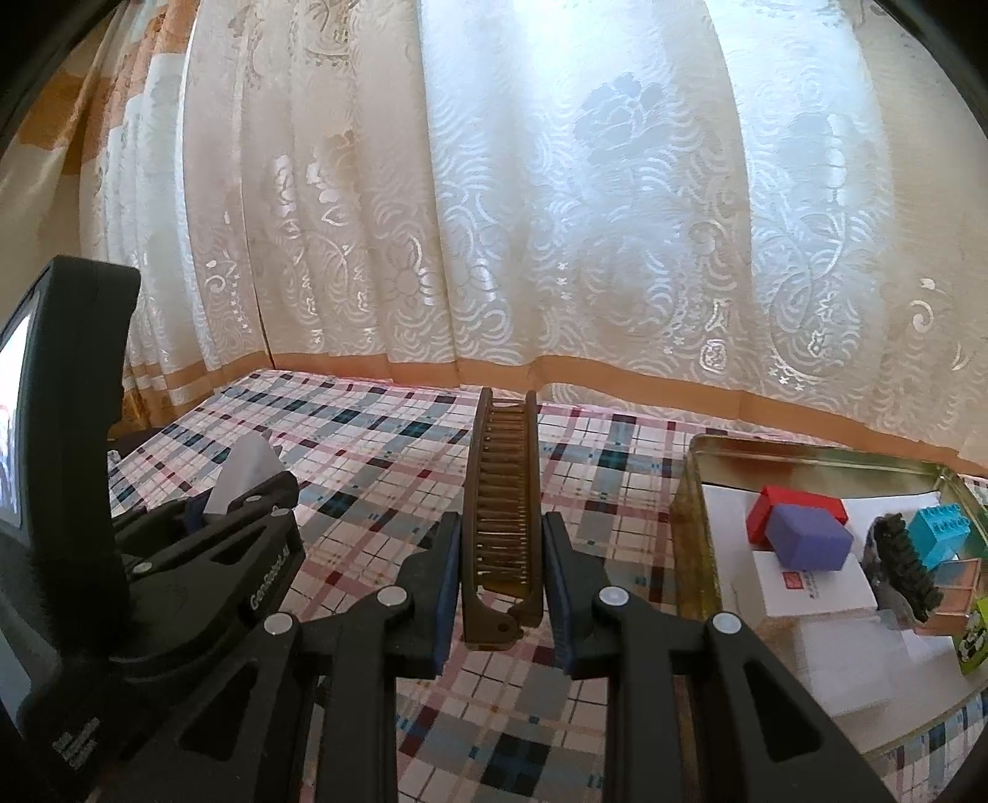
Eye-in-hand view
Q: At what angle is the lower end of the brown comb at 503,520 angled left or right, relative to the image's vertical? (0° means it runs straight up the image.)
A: left by 2°
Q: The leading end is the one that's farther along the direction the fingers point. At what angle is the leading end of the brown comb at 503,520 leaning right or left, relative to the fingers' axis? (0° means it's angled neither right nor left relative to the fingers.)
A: right by 2°
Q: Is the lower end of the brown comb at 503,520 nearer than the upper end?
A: yes
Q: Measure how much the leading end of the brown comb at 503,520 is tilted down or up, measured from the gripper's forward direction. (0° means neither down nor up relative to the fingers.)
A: up by 34°
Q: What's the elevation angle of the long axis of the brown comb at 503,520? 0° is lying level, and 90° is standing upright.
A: 18°
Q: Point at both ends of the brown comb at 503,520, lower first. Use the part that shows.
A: 499,650 and 507,389
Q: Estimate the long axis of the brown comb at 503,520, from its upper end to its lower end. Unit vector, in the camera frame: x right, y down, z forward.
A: (-0.04, 0.71, -0.70)
